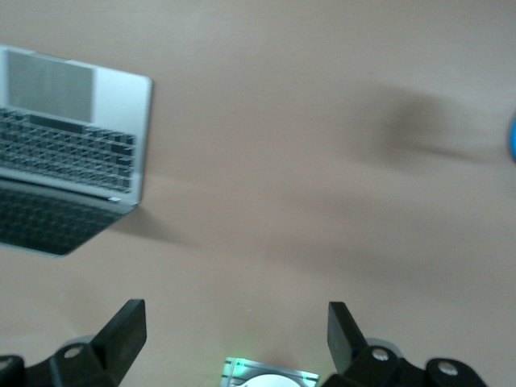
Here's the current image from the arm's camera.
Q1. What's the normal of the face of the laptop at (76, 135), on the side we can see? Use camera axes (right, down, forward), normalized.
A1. [-0.04, 0.30, -0.95]

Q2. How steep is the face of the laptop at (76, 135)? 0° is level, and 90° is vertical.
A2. 1 deg

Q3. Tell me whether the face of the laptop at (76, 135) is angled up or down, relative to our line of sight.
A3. down

